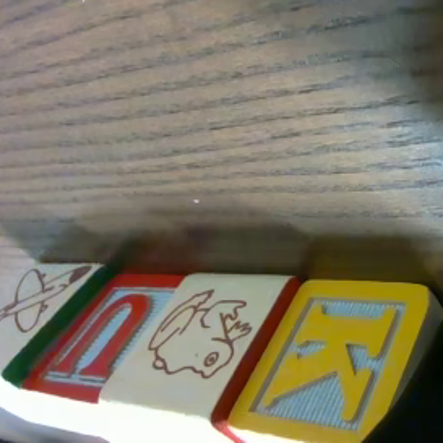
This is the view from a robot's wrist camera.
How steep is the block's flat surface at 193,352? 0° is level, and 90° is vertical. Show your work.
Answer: Normal (right, down, forward): [-0.59, -0.63, -0.51]
Up: [-0.51, 0.74, -0.44]
Result: 87°
